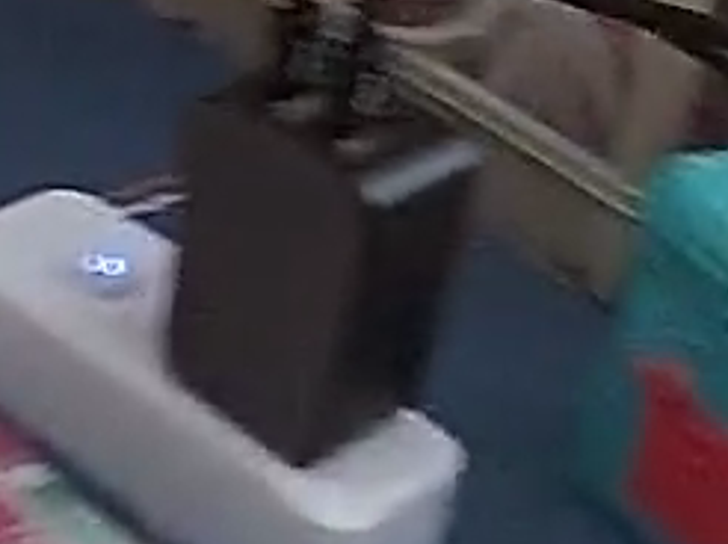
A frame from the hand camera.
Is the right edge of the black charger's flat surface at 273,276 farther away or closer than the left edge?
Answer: Closer
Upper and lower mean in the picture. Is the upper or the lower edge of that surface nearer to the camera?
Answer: The upper edge
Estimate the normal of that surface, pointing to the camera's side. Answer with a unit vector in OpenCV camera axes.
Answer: [-0.53, 0.33, -0.78]
